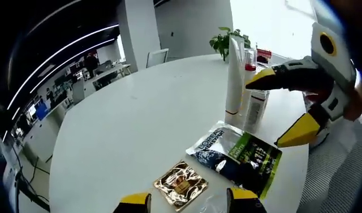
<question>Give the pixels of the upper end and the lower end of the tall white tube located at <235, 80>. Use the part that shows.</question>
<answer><236, 36> and <230, 124></answer>
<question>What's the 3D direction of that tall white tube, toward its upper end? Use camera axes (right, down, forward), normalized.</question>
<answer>[-0.13, -0.86, -0.49]</answer>
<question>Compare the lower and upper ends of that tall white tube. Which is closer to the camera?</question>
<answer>the upper end</answer>
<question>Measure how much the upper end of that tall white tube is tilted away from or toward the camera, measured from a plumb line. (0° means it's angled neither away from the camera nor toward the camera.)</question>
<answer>away from the camera by 1 degree</answer>
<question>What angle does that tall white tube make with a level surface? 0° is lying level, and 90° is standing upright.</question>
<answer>89 degrees</answer>
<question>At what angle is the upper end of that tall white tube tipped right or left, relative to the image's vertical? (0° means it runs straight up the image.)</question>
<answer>right by 4 degrees</answer>
